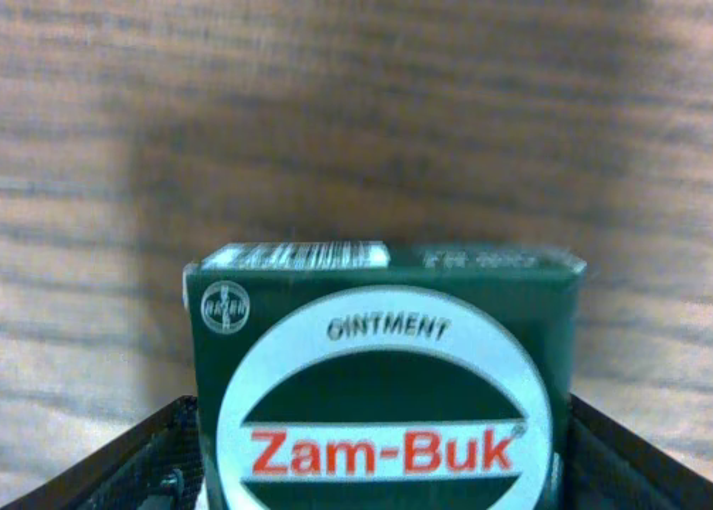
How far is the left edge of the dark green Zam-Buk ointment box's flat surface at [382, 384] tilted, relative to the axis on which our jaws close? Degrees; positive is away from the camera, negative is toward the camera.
-2
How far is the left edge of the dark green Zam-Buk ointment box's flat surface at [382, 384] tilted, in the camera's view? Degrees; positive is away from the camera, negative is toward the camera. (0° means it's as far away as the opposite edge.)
-4
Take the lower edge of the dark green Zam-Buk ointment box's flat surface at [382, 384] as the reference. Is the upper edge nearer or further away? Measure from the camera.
nearer
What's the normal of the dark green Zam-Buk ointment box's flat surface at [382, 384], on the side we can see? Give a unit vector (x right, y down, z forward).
[0.01, 0.15, -0.99]
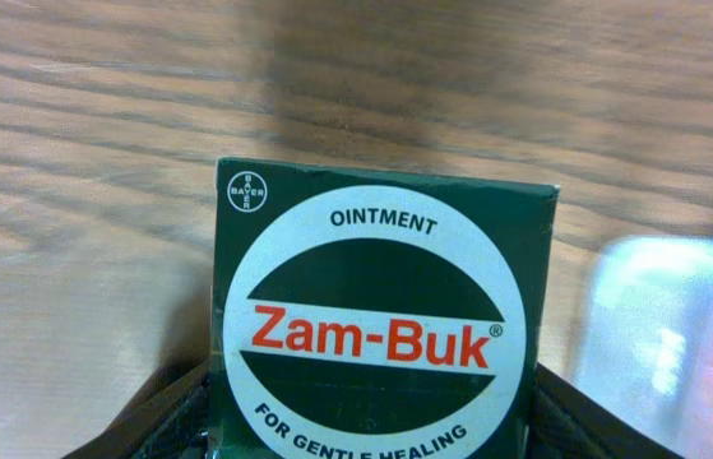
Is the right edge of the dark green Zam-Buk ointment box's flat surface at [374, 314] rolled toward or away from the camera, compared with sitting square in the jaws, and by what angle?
1 deg toward the camera
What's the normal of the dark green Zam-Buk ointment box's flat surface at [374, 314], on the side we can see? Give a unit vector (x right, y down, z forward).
[-0.03, 0.03, -1.00]
